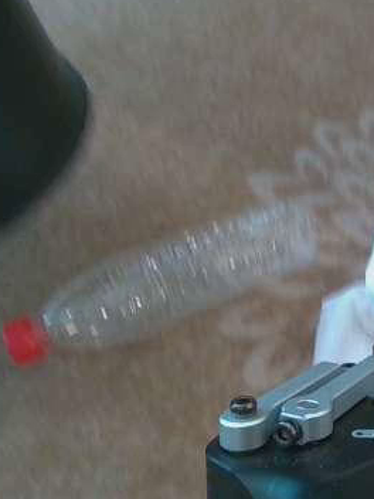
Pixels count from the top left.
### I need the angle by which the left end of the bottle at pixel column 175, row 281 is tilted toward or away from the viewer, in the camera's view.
7 deg toward the viewer

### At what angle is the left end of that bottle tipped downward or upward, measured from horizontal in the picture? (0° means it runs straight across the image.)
21 deg downward

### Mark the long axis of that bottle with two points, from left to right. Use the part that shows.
column 5, row 345 and column 315, row 228

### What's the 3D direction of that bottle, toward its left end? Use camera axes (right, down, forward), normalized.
(-0.93, 0.34, -0.14)

